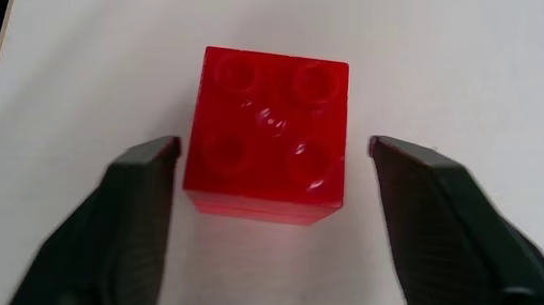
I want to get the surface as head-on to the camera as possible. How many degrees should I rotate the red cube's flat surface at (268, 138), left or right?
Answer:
turn it 5 deg left
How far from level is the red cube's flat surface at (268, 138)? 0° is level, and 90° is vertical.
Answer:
8 deg
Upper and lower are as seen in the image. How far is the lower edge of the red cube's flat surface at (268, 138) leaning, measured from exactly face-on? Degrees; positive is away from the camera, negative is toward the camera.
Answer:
-13
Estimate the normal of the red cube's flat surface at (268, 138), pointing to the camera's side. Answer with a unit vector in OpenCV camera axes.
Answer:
x=0.10, y=-0.19, z=-0.98
